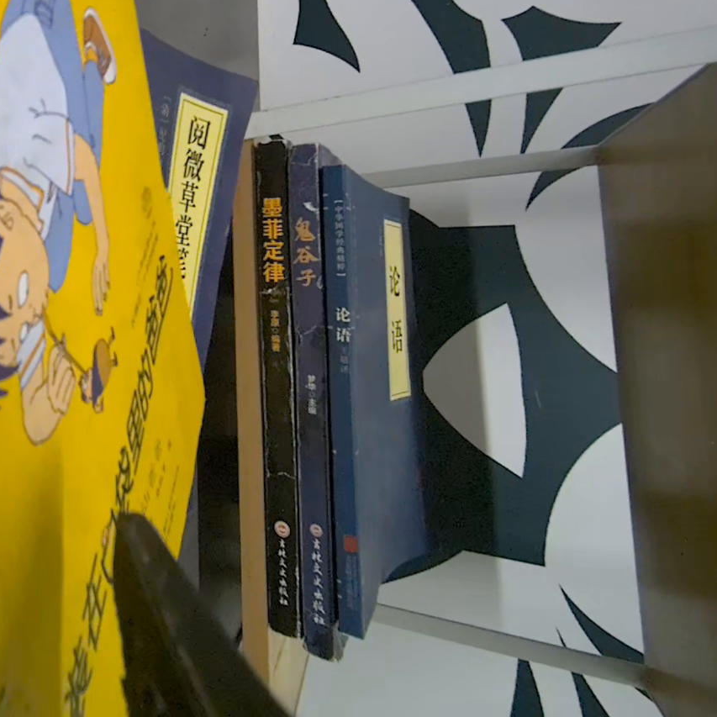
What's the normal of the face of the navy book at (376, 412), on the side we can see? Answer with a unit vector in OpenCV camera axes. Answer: x=0.97, y=0.02, z=-0.24
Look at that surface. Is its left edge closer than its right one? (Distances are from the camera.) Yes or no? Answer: Yes.
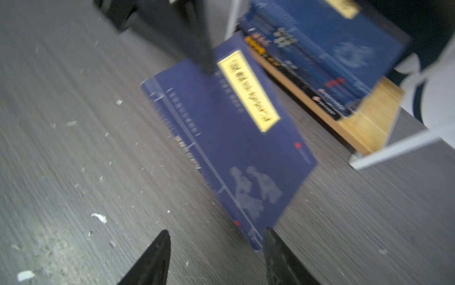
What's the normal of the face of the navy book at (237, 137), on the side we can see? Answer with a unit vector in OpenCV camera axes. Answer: x=0.45, y=-0.18, z=-0.87
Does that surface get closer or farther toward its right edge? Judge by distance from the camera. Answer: Farther.
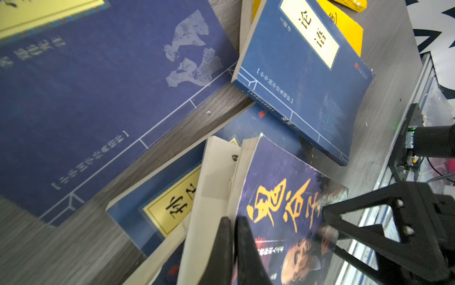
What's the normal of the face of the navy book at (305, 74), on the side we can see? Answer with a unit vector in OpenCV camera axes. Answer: x=0.45, y=0.03, z=-0.89
